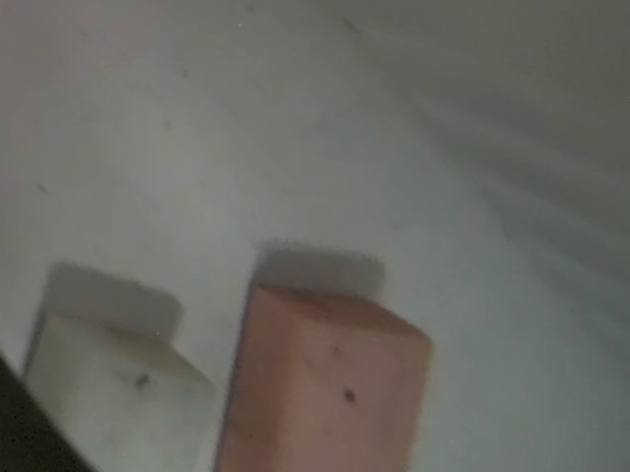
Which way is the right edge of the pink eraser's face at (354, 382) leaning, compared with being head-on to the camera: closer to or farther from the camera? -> farther from the camera
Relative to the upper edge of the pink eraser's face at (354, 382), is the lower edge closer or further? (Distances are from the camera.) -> further
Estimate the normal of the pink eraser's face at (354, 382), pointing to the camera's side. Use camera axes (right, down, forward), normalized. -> (0.70, 0.37, -0.61)
